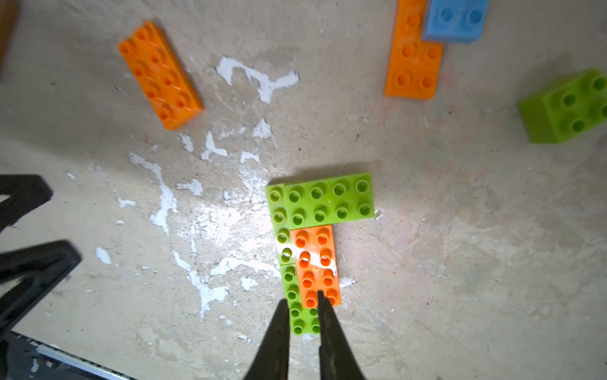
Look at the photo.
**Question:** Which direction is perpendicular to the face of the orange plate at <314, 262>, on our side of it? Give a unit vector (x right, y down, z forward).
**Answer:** [-0.07, 0.21, -0.98]

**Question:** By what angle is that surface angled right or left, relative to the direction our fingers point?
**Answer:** 4 degrees left

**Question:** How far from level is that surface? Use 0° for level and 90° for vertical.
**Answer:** 0 degrees

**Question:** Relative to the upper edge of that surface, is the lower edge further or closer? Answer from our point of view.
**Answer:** further

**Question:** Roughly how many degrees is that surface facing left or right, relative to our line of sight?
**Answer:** 2 degrees left

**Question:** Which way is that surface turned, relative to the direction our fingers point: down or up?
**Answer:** up

